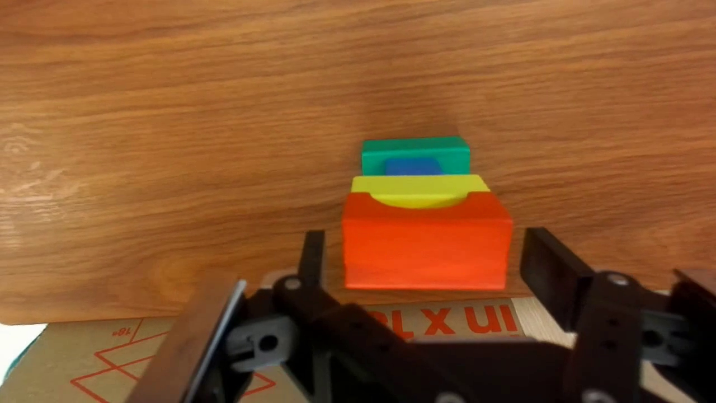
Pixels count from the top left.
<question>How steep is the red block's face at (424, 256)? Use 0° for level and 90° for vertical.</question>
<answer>5°</answer>
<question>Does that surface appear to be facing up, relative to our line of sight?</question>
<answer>no</answer>
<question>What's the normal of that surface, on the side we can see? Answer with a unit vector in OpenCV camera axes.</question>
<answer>(-0.07, 0.27, -0.96)</answer>
